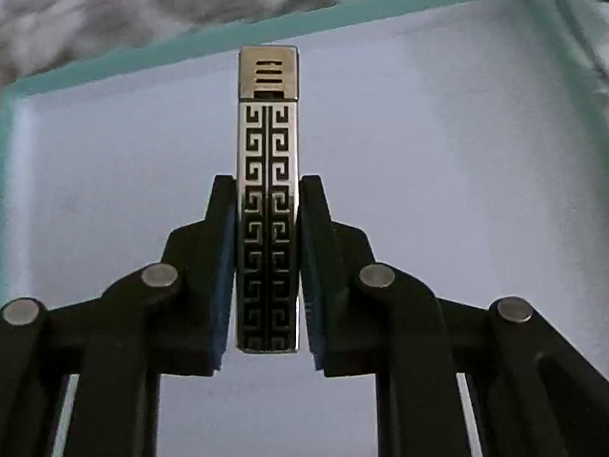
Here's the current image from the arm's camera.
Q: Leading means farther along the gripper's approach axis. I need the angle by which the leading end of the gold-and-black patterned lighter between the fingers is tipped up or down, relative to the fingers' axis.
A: 58 degrees up.
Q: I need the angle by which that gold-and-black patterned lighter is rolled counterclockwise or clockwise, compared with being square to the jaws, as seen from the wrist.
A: 0 degrees.
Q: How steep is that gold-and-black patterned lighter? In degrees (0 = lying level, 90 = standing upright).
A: 15 degrees.
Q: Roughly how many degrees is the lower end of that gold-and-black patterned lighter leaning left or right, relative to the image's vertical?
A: 0 degrees.
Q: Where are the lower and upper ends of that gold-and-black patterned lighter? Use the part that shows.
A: x=265, y=352 and x=267, y=45
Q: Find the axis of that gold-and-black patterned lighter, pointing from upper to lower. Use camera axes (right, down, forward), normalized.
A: x=0.00, y=1.00, z=0.05
